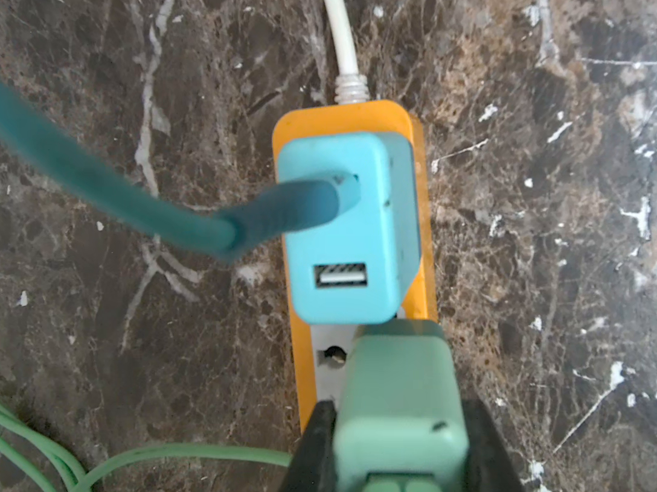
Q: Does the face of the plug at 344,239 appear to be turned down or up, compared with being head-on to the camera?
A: down
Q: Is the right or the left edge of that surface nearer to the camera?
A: right
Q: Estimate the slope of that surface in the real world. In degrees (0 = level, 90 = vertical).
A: 4 degrees
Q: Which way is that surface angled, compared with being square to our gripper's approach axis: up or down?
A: up
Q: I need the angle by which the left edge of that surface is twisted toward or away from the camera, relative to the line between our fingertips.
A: away by 7 degrees
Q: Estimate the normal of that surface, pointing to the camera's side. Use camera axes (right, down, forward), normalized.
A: [-0.27, 0.25, -0.93]
